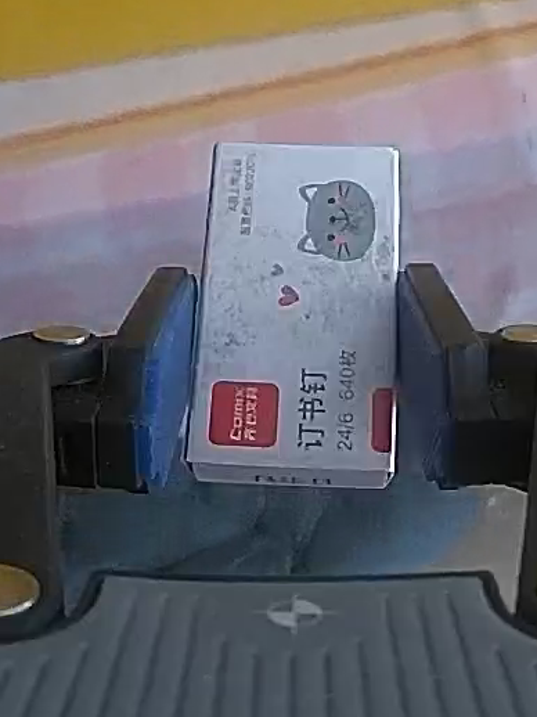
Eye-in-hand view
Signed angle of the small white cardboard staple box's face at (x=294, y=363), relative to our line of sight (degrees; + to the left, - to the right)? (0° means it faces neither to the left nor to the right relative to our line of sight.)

-3

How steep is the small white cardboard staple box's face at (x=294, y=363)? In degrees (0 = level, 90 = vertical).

8 deg

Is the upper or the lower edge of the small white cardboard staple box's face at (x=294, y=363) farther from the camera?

upper

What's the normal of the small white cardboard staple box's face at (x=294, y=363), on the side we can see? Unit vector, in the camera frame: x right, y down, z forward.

[0.02, -0.38, -0.93]

